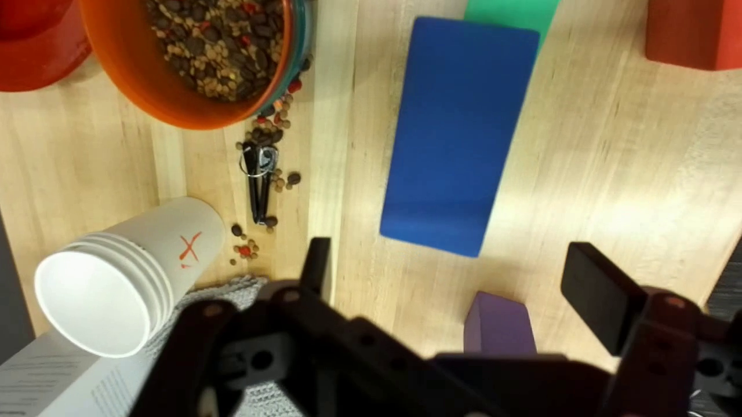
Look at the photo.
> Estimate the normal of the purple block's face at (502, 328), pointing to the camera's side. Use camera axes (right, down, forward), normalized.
x=0.17, y=-0.89, z=-0.43
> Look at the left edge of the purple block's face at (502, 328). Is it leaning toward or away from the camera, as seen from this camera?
Toward the camera
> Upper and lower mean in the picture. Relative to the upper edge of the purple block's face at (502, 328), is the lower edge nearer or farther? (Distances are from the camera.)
Nearer
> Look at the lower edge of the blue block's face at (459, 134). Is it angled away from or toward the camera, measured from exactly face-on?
Away from the camera
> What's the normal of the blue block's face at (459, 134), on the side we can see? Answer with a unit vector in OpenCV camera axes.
x=-0.22, y=0.40, z=-0.89
